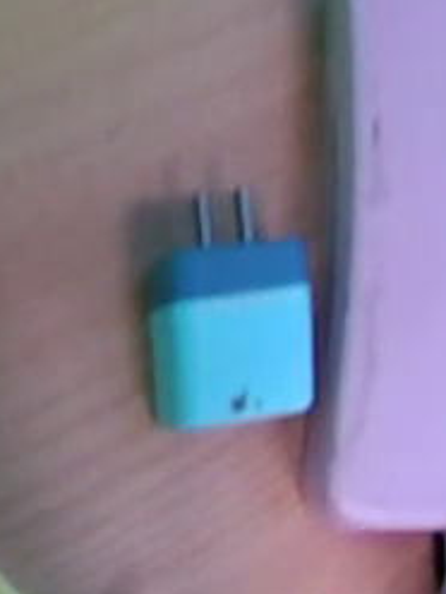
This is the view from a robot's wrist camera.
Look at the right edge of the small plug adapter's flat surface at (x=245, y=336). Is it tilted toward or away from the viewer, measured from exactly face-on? Away
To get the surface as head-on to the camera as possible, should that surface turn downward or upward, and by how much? Turn it 5° down
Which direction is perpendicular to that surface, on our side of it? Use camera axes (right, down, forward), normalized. x=0.36, y=-0.12, z=-0.93
